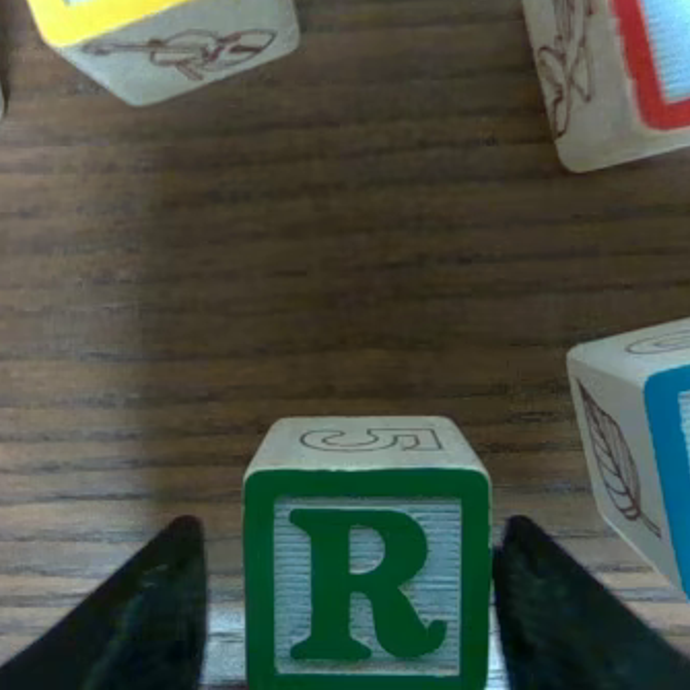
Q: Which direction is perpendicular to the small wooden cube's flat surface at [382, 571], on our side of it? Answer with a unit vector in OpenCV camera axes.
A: x=-0.04, y=0.05, z=-1.00
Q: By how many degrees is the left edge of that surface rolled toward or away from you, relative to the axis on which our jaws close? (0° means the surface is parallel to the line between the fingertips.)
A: Away from me by 2°
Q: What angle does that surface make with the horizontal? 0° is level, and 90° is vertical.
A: 3°
